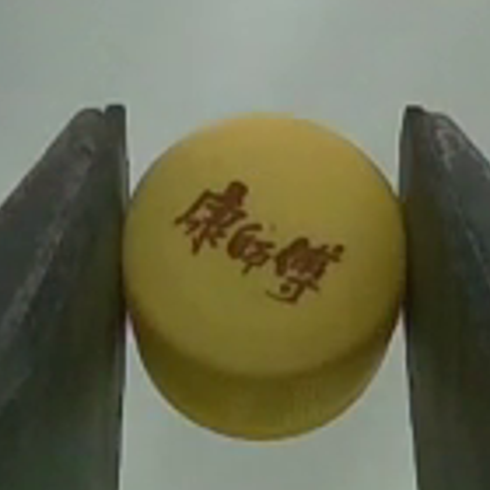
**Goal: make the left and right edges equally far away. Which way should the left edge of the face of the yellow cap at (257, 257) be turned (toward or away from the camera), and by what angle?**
0°

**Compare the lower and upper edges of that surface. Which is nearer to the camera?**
Lower

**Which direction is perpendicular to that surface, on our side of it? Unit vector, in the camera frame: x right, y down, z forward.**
(-0.01, -0.38, -0.93)

